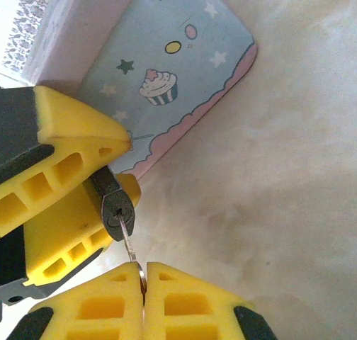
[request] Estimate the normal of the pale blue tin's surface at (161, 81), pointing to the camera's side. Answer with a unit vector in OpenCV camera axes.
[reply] x=0.23, y=0.73, z=-0.65
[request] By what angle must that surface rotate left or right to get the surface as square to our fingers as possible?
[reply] Turn it 8° left.
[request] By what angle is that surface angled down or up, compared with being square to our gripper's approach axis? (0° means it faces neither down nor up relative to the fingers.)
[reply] 22° down.
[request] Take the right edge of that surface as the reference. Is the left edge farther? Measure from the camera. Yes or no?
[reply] No.
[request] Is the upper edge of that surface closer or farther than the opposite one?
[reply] Closer.
